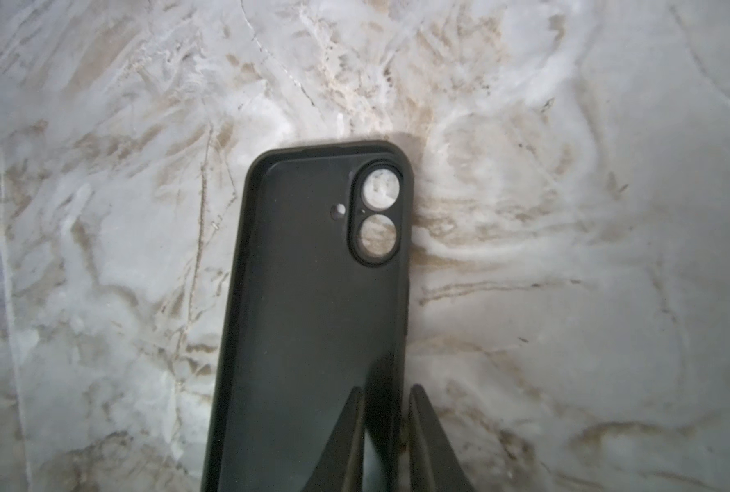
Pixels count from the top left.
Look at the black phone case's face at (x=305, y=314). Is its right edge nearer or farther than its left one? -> Nearer.
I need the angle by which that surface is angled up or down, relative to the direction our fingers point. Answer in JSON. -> {"direction": "up", "degrees": 36}
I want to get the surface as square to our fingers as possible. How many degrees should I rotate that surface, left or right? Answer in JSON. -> {"turn": "right", "degrees": 18}
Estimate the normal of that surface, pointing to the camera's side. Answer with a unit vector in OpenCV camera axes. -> x=-0.33, y=-0.15, z=-0.93
